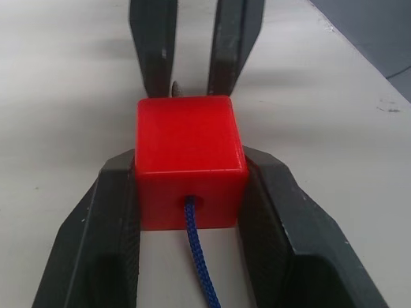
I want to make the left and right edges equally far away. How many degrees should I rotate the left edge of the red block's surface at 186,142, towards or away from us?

Turn it away from us by 1 degree.

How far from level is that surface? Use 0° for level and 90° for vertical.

4 degrees.

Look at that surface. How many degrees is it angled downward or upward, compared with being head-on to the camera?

Up by 38 degrees.

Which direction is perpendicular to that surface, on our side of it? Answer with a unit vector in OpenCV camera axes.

x=0.06, y=-0.58, z=-0.81

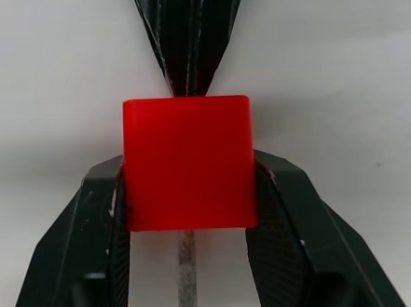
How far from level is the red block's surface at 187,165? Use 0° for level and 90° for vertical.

2 degrees.

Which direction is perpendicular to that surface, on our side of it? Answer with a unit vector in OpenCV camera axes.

x=0.12, y=-0.04, z=-0.99

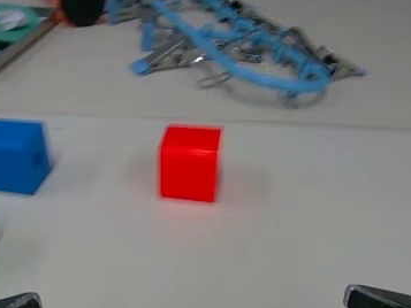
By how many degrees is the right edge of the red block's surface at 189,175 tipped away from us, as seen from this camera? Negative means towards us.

-7

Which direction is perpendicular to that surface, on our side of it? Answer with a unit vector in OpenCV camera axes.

x=-0.08, y=0.41, z=-0.91

